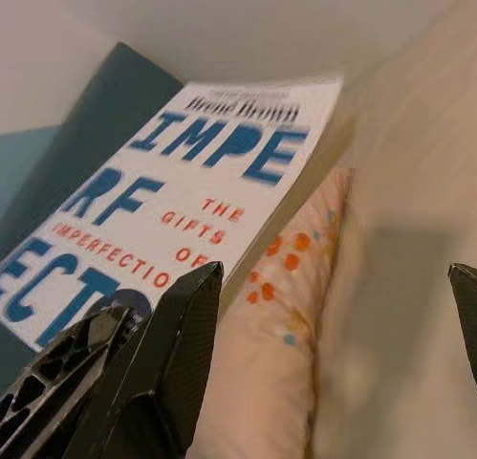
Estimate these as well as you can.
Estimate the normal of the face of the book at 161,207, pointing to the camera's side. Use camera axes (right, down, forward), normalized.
x=-0.39, y=-0.63, z=-0.68
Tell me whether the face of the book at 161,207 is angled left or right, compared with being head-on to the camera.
left
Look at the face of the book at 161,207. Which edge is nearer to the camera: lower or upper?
the lower edge
